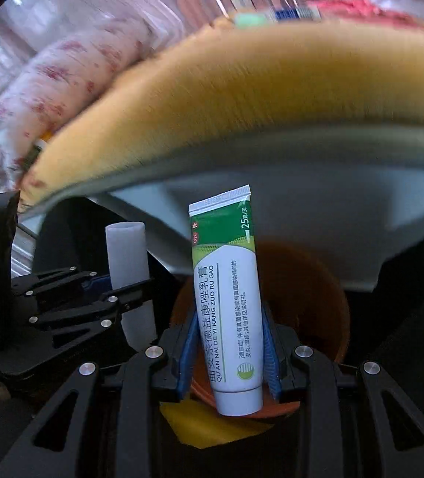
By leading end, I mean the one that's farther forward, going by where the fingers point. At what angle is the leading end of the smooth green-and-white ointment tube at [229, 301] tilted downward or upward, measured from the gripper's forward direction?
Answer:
upward by 66 deg
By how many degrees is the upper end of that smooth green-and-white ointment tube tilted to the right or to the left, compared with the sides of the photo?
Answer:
to the left by 4 deg
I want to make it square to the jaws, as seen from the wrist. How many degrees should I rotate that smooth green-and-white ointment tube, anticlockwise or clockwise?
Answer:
turn it clockwise by 5 deg
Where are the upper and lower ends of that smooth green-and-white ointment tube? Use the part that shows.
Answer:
[220, 186] and [237, 415]
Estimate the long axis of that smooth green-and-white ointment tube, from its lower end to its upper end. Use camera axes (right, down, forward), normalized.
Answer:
x=-0.06, y=-0.97, z=0.24
